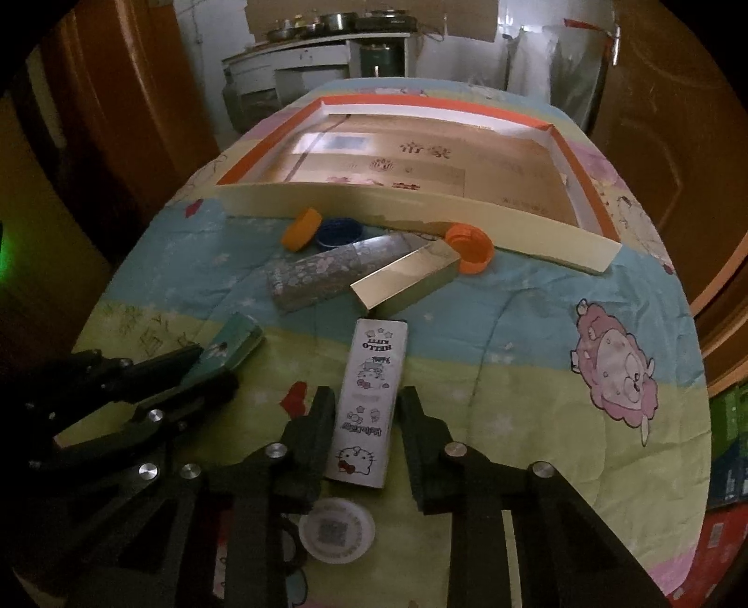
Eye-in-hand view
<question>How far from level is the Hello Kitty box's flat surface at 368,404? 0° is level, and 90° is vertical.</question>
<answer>1°</answer>
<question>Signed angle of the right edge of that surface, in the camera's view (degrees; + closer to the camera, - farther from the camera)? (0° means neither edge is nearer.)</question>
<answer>4</answer>
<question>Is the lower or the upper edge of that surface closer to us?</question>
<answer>lower</answer>
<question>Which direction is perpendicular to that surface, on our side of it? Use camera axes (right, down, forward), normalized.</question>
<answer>x=-0.06, y=-0.56, z=-0.83</answer>
